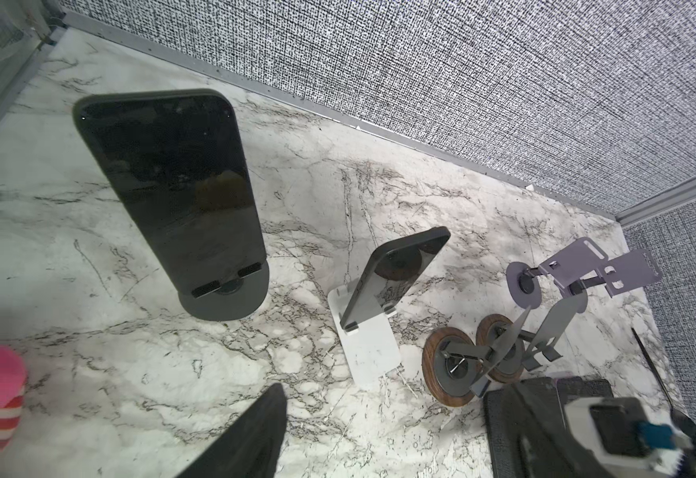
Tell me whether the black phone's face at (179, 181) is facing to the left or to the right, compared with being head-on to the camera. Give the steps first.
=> Normal (right, down, forward): [0.57, 0.60, -0.56]
Result: to the right
